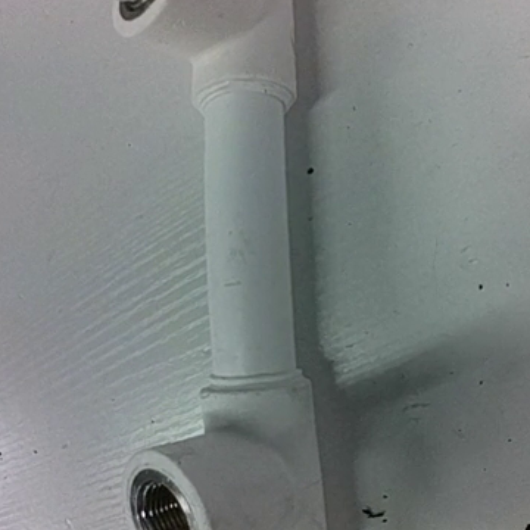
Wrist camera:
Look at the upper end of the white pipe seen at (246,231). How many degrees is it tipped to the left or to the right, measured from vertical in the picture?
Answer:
3 degrees to the left
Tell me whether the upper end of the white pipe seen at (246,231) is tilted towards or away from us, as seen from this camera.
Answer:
Away from us
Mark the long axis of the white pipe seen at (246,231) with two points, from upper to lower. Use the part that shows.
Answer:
(242,84) and (256,376)
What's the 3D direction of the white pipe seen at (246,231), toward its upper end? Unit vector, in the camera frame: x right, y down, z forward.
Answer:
x=-0.06, y=-0.99, z=0.13
